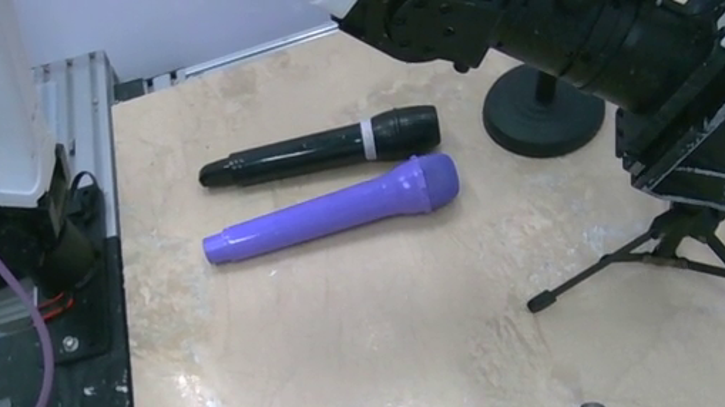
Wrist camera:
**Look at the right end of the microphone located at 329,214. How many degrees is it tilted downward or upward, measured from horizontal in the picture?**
17 degrees up

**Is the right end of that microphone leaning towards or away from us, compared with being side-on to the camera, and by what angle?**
5 degrees towards

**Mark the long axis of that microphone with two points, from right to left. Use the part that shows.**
457,174 and 205,253

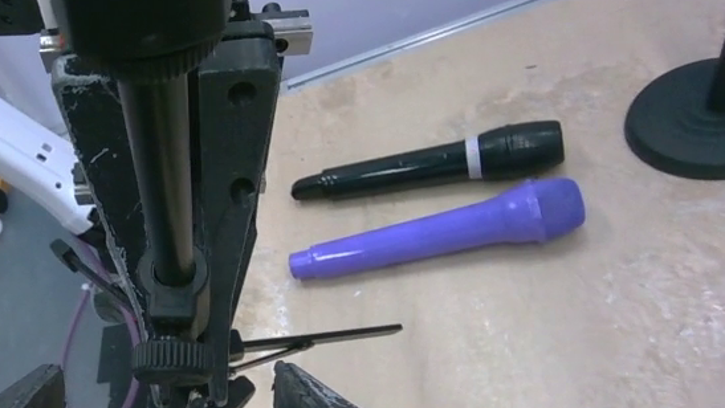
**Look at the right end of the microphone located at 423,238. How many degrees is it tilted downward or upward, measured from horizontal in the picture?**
13 degrees up

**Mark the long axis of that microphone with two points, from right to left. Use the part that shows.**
583,202 and 289,267

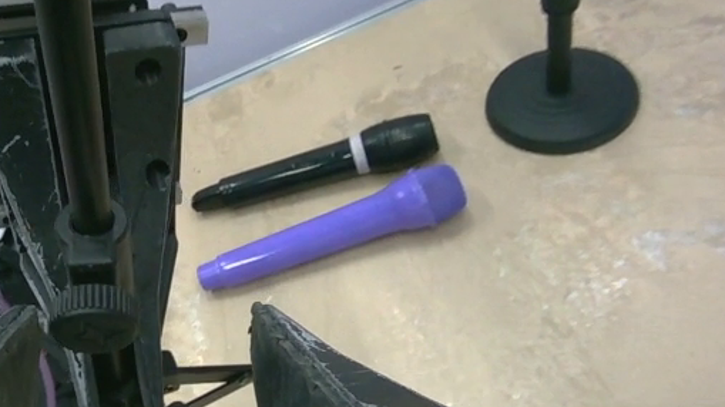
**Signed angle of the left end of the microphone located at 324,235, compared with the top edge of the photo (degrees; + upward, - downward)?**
-20

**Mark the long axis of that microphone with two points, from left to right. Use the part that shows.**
199,280 and 462,185

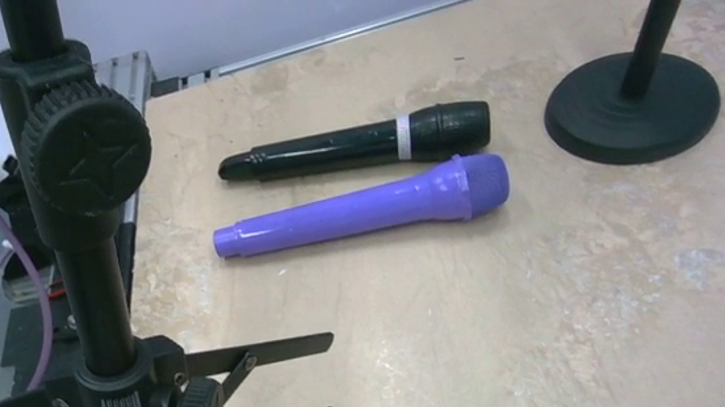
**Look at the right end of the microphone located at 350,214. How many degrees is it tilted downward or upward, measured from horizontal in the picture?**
13 degrees up

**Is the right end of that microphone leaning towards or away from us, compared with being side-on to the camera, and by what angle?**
5 degrees towards

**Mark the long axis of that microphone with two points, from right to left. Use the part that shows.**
507,177 and 214,246

